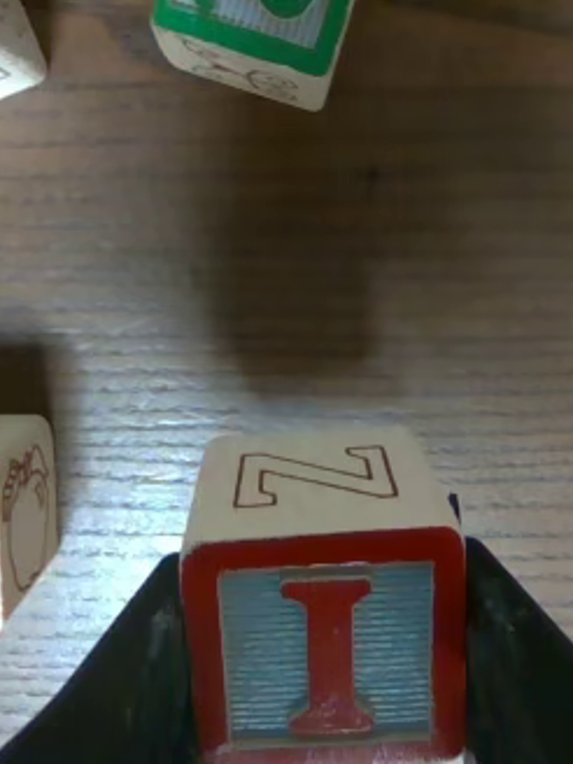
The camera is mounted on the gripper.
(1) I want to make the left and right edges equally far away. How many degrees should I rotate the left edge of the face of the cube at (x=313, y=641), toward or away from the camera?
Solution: turn it 4° away from the camera
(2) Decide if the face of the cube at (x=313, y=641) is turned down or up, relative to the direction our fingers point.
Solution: up
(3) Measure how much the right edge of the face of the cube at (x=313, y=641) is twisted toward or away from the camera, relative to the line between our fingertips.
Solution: 4° away
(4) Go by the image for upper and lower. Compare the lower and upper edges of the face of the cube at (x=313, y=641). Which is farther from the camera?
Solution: lower
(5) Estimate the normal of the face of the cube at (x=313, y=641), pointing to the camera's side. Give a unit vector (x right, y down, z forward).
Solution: (0.03, 0.18, -0.98)
